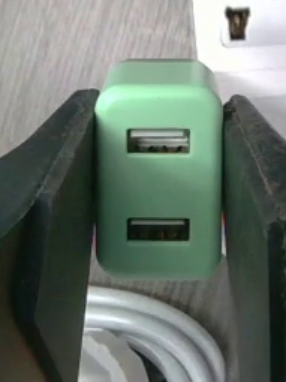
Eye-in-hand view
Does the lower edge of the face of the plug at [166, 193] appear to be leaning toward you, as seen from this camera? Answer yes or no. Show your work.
Normal (right, down, forward): (-0.01, 0.22, -0.97)
Result: no

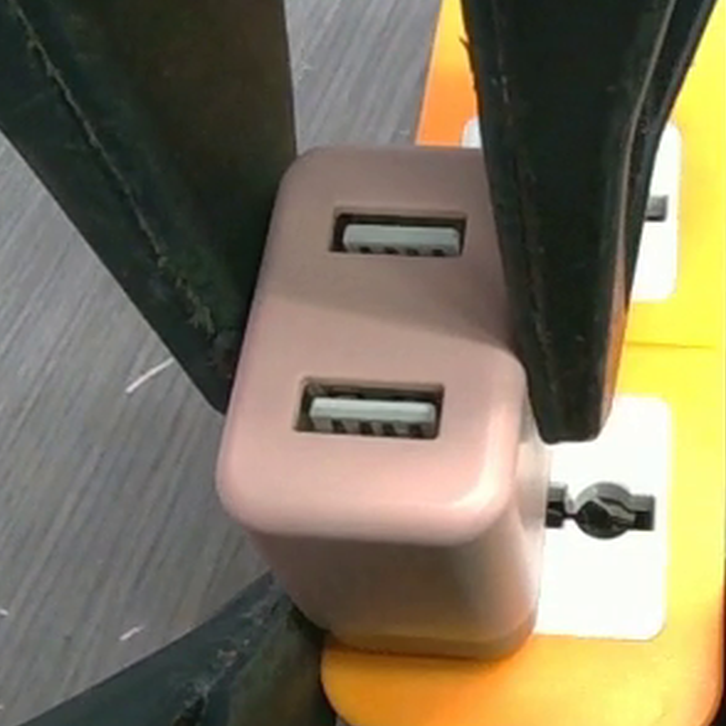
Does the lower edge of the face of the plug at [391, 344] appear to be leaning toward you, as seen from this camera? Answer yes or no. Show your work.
Normal (right, down, forward): (-0.17, -0.45, -0.88)
Result: yes

